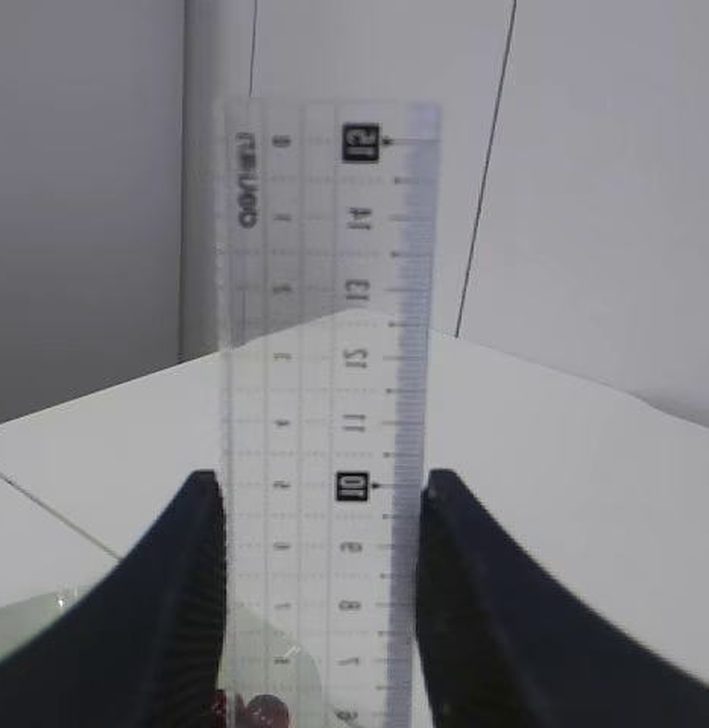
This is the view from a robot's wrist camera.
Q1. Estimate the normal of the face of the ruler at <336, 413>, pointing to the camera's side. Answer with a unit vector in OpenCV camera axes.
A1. (0.03, 0.25, -0.97)

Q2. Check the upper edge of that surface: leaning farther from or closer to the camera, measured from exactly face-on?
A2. closer

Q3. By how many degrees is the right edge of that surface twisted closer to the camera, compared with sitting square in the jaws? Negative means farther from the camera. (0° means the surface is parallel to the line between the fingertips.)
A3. 2

